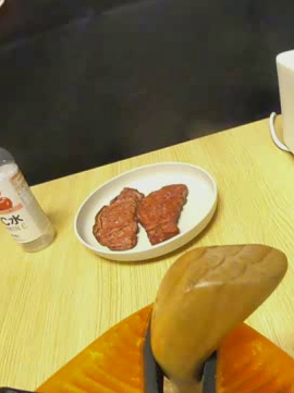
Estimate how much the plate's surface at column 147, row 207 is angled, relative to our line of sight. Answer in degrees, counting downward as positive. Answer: -51
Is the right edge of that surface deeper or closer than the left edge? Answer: Closer
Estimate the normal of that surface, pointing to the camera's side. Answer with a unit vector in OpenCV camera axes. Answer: [-0.33, -0.75, -0.57]
